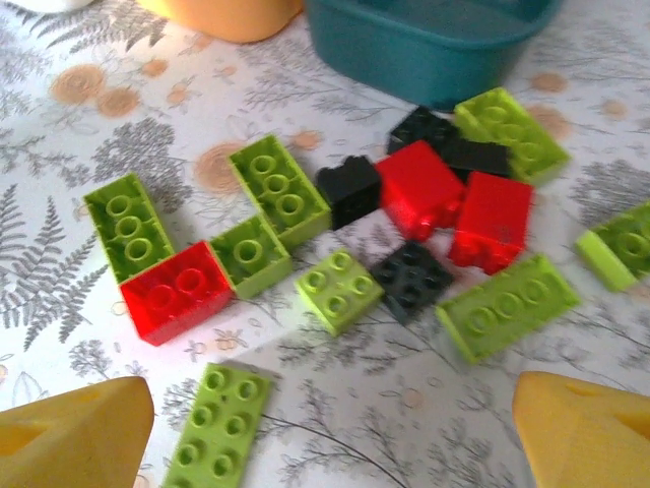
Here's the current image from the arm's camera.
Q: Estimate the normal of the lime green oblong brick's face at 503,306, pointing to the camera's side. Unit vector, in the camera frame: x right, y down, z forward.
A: (-0.04, -0.40, -0.92)
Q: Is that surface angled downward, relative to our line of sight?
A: Nope.
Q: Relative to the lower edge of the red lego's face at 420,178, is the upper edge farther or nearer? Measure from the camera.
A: Farther.
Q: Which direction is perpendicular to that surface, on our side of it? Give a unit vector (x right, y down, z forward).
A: (-0.07, -0.42, -0.91)
